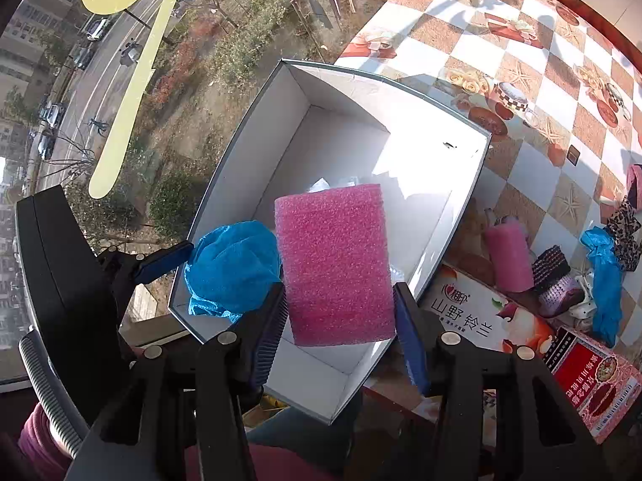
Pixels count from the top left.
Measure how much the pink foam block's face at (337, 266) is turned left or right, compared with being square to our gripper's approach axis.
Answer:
Left by 2 degrees.
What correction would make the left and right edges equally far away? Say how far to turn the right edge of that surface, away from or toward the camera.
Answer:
Turn it away from the camera by 3 degrees.
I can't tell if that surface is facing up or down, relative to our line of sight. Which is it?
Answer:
Down.
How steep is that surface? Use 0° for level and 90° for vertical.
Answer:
11 degrees.
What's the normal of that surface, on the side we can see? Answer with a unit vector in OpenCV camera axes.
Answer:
(-0.11, 0.09, -0.99)
